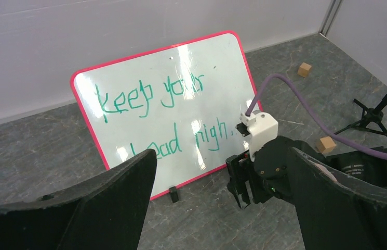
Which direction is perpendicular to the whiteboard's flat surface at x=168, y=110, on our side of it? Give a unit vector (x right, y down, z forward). (0.18, 0.04, -0.98)
